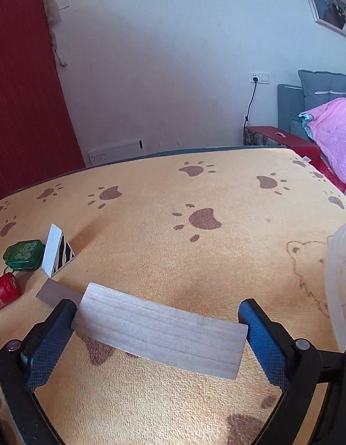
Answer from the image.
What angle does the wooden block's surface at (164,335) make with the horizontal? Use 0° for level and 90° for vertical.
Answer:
15°
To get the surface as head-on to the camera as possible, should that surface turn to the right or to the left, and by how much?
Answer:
turn it right by 3°
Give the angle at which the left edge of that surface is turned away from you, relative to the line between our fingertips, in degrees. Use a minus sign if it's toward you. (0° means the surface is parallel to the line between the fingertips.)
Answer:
5
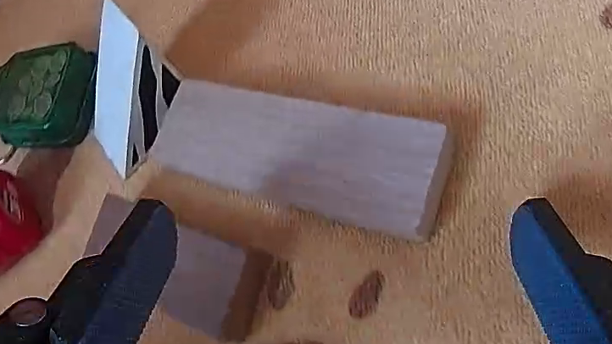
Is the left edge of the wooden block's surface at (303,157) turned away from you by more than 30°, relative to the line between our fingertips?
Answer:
no
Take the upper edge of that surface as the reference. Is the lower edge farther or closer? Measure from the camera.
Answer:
closer
